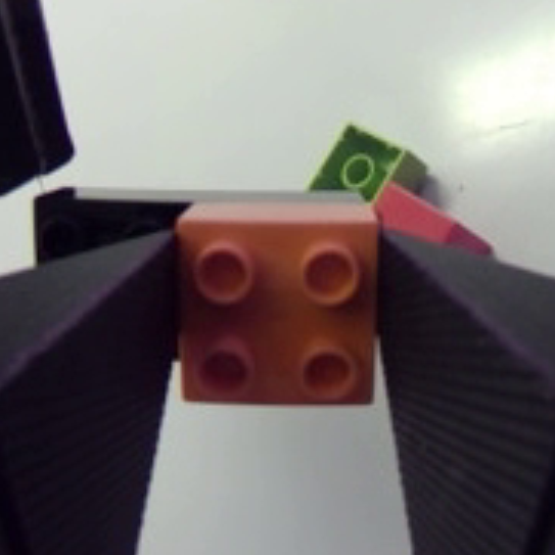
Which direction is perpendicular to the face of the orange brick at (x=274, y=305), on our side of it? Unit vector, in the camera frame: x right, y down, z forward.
[-0.07, 0.26, -0.96]

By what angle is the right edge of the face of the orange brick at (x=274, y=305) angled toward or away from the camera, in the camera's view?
Toward by 4°

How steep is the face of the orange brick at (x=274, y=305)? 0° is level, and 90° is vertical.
44°

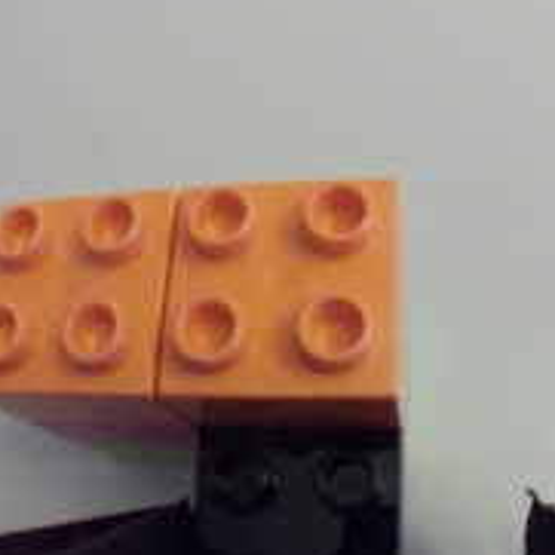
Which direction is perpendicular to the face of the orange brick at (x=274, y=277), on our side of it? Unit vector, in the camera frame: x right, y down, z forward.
[-0.19, -0.36, -0.91]

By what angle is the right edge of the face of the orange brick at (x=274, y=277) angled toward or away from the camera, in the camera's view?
Toward by 12°

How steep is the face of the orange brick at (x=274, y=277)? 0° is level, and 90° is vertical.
3°

